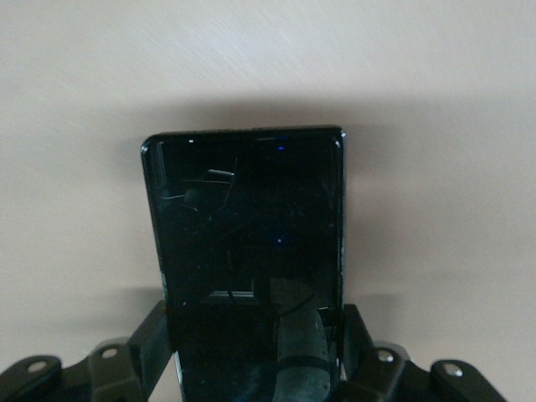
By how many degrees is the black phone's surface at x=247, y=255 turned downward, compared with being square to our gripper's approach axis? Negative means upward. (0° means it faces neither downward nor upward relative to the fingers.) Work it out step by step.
Normal (right, down, forward): (-0.09, 0.30, -0.95)
Fingers: (0.03, -0.14, 0.99)
Result: 9
